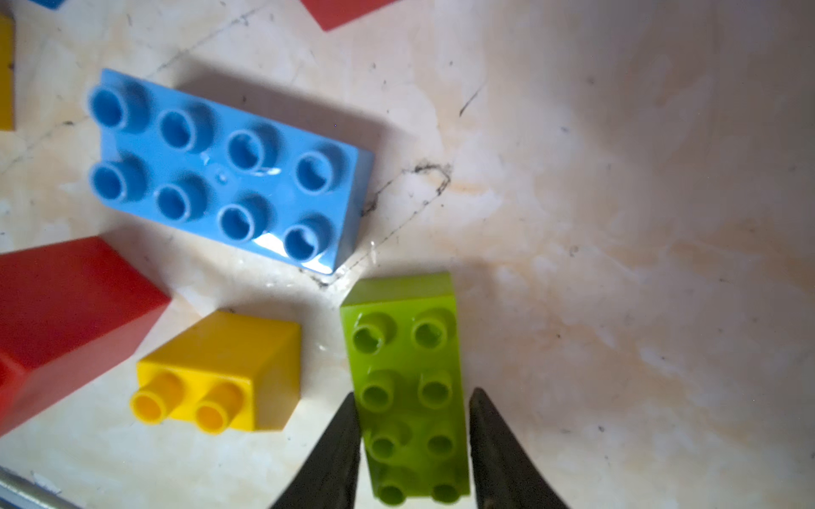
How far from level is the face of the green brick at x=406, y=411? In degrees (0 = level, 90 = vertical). 4 degrees
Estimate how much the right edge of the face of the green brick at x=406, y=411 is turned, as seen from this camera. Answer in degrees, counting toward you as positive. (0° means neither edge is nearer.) 5
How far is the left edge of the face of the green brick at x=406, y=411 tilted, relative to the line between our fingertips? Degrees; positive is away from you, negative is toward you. 3
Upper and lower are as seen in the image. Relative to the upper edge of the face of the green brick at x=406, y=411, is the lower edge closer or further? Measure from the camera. further
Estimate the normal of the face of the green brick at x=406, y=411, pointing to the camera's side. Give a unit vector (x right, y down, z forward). (-0.07, 0.19, -0.98)
